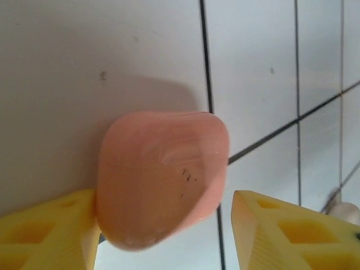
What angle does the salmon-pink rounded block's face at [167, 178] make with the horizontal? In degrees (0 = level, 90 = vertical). 6 degrees
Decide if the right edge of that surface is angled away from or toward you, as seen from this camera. away from me
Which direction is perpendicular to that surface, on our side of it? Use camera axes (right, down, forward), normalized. (0.69, 0.06, -0.72)
